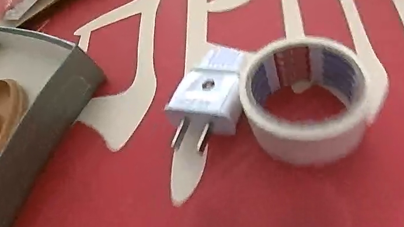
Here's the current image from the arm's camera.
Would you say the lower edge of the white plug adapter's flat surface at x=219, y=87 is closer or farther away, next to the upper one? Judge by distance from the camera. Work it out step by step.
Normal (right, down, forward): (-0.27, -0.61, -0.74)
Result: Closer.
